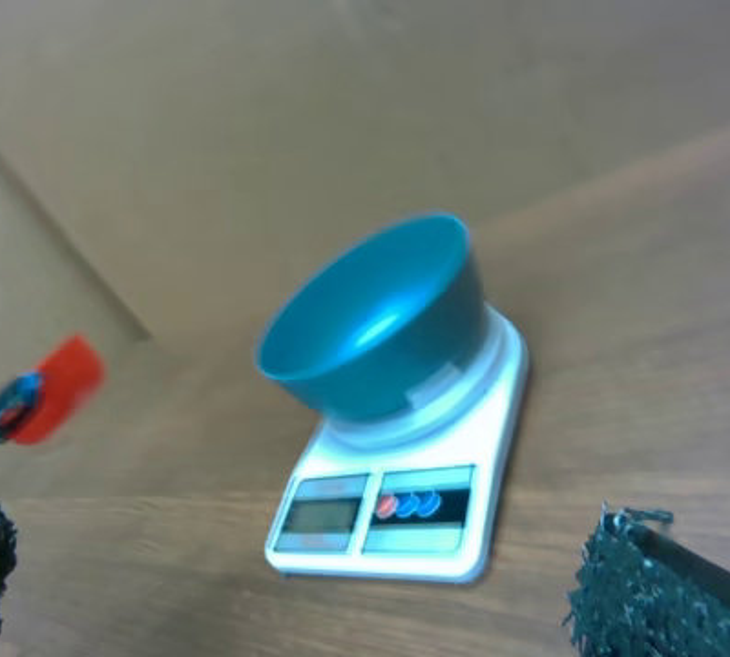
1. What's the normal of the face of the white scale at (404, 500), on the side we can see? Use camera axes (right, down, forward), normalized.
[-0.56, -0.67, -0.49]
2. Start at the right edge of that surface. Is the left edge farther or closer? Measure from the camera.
Farther
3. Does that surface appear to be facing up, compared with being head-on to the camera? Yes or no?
Yes
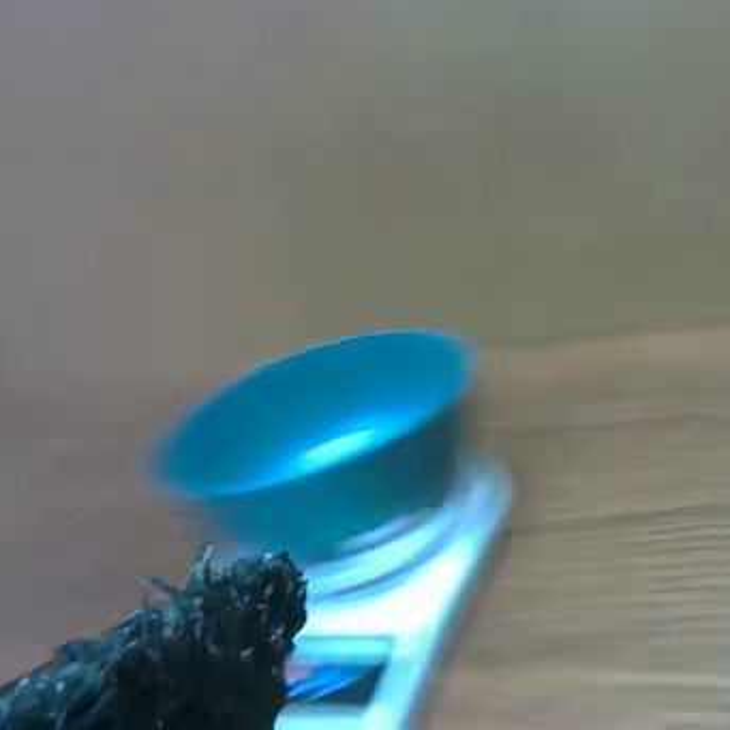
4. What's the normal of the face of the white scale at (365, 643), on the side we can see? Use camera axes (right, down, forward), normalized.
[-0.34, -0.83, -0.44]
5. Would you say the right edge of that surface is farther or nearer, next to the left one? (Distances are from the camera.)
Nearer
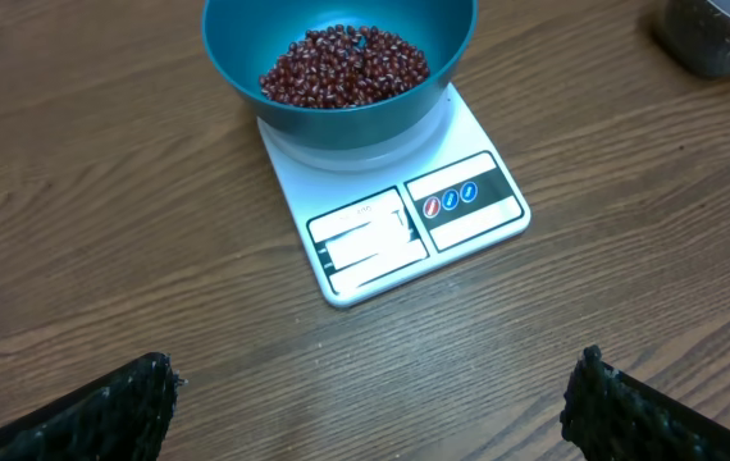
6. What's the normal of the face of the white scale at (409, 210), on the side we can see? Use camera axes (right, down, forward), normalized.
[-0.03, -0.32, -0.95]
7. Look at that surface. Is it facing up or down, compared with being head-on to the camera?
Up
